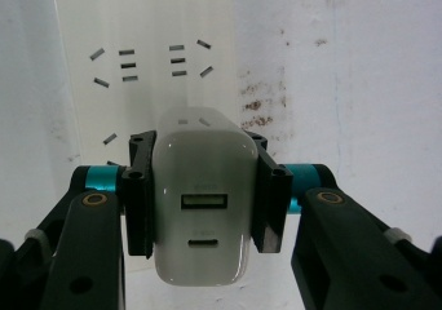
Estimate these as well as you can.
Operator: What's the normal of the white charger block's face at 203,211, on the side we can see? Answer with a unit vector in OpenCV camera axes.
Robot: x=0.21, y=0.26, z=-0.94
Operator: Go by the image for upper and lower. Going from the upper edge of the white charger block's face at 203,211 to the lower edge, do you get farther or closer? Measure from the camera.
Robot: Farther.
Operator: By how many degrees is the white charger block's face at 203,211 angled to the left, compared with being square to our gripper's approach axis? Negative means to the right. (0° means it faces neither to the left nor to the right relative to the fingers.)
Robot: -2
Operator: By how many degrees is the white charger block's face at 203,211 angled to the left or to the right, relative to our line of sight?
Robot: 10 degrees to the right.
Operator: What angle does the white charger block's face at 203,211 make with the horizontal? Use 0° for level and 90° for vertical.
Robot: 9 degrees.
